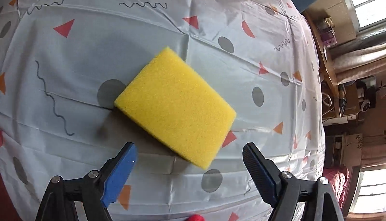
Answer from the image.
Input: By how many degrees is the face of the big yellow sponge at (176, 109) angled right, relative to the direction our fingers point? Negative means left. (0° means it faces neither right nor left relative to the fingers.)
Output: 25
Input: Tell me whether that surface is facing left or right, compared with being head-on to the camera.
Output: Right
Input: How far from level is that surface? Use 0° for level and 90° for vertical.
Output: 3 degrees
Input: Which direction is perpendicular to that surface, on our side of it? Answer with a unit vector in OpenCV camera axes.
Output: x=0.43, y=-0.07, z=-0.90
